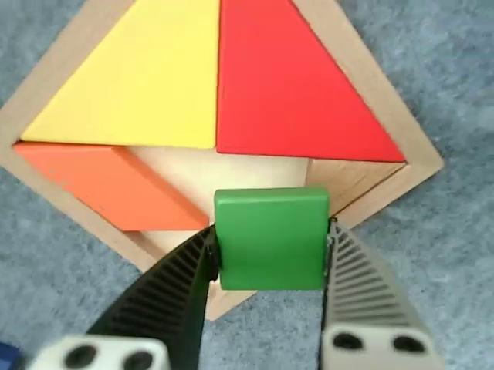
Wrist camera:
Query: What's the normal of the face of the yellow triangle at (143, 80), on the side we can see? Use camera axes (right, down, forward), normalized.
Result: [0.00, 0.46, -0.89]
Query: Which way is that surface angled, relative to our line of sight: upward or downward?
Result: Down.
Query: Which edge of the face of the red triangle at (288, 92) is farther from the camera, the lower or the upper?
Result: Lower.
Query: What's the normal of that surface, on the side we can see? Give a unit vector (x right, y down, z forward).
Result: [0.01, 0.45, -0.89]
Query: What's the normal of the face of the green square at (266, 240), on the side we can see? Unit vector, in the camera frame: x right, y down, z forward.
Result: [-0.05, 0.39, -0.92]
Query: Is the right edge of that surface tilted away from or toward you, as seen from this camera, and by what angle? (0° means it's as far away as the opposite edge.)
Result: 0 degrees.
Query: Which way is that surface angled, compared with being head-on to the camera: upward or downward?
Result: Down.
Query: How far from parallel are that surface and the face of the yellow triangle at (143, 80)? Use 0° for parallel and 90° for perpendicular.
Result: 5 degrees.
